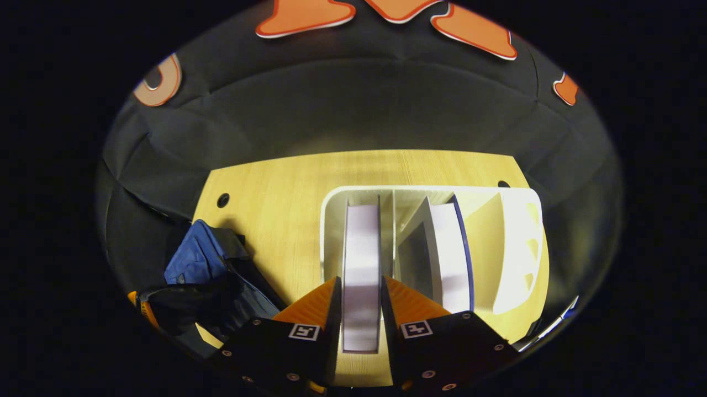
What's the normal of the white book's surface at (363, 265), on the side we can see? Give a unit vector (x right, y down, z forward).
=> [-0.04, -0.51, -0.86]
